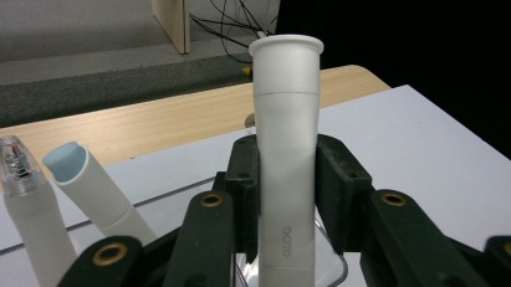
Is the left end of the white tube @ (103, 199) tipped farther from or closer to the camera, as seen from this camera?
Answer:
Closer to the camera.
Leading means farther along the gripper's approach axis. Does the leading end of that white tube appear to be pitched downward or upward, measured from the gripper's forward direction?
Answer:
Downward.
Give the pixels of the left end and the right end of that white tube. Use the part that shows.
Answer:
(53, 150) and (148, 244)
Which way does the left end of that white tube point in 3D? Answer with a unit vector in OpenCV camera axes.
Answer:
(-0.37, -0.76, -0.53)
